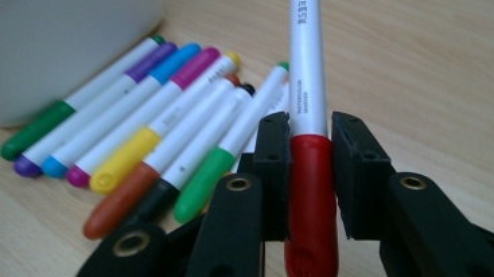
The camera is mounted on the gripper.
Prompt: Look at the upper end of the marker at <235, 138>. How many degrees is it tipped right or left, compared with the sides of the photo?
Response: 36 degrees right

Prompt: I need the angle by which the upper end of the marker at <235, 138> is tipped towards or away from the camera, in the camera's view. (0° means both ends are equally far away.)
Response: 26 degrees away

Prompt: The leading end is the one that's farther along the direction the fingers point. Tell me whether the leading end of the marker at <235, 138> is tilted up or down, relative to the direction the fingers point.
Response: up

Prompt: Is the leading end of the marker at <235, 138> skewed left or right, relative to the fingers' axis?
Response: right

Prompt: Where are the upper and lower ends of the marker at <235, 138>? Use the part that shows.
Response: <288, 64> and <176, 220>

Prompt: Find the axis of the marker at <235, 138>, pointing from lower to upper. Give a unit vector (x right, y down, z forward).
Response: [0.51, -0.75, 0.42]

